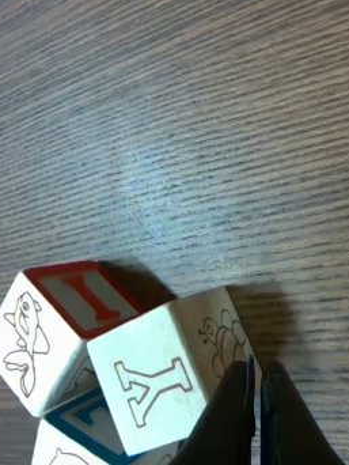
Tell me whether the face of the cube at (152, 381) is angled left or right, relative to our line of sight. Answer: Left.
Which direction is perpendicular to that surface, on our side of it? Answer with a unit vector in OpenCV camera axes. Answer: (-0.55, 0.06, -0.83)
